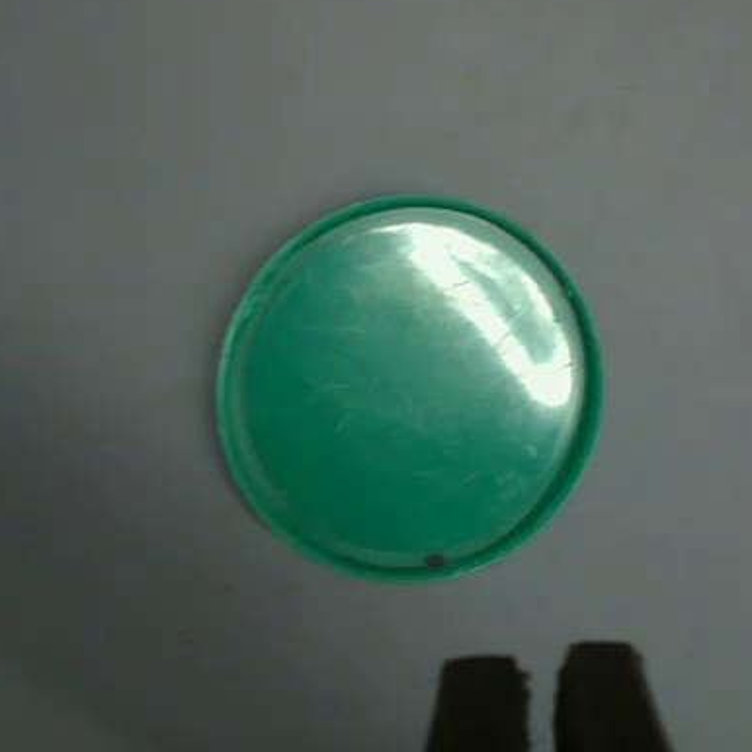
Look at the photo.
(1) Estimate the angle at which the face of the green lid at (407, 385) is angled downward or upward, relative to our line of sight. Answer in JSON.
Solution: {"direction": "down", "degrees": 5}
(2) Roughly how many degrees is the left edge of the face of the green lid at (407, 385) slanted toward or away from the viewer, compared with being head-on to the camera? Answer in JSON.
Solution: {"direction": "toward", "degrees": 1}
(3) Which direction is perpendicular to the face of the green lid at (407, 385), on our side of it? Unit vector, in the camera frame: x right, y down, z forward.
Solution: [0.00, 0.08, -1.00]
